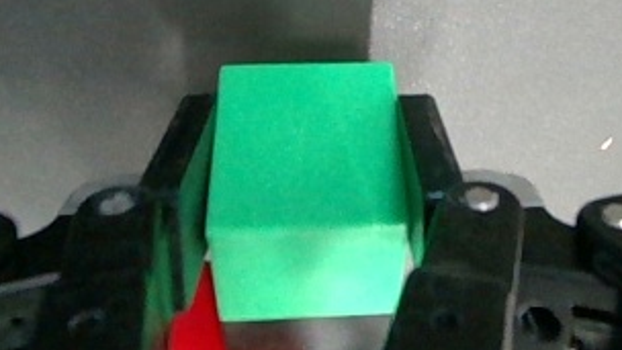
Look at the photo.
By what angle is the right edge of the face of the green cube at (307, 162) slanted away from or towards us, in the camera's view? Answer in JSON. {"direction": "towards", "degrees": 1}
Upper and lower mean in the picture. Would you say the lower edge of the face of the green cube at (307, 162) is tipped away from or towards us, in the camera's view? towards
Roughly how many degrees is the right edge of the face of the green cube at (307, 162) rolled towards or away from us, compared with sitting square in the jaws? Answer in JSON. {"direction": "away", "degrees": 3}
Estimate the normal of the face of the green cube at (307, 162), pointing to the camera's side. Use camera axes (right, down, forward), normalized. (-0.01, -0.50, -0.87)
